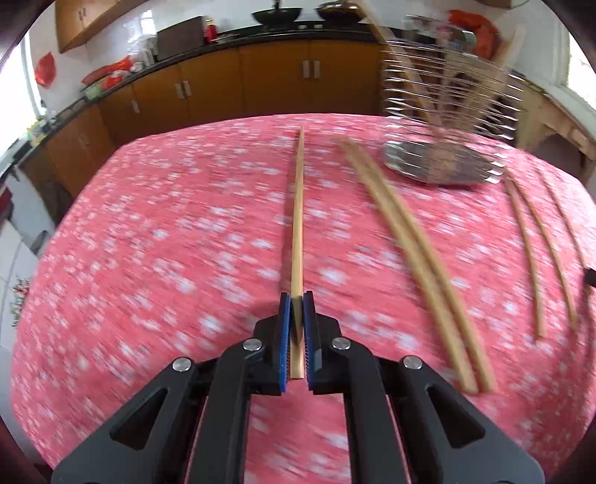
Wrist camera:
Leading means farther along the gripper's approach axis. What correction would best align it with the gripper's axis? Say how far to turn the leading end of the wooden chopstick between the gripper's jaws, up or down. Turn it 36° down.
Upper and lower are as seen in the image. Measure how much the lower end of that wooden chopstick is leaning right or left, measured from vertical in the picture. 1° left.
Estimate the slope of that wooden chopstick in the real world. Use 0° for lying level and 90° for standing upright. 0°.
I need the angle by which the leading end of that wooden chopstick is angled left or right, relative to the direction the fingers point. 1° right.
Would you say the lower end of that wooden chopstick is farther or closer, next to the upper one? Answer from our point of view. Closer.
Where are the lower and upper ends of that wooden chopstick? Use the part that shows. (295, 378) and (299, 127)
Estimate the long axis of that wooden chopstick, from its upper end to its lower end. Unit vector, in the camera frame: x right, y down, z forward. [-0.01, 0.78, -0.62]
